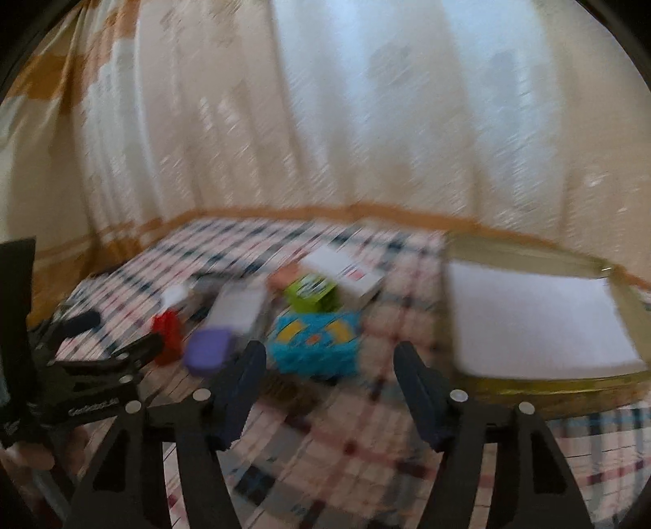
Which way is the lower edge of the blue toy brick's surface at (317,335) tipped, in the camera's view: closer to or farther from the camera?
closer

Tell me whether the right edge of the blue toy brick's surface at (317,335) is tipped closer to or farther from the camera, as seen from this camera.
closer

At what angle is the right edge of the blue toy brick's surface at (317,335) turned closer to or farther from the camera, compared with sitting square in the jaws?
closer by 5 degrees

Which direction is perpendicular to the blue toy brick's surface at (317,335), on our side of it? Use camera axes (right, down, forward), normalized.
x=-0.10, y=-0.83, z=-0.54

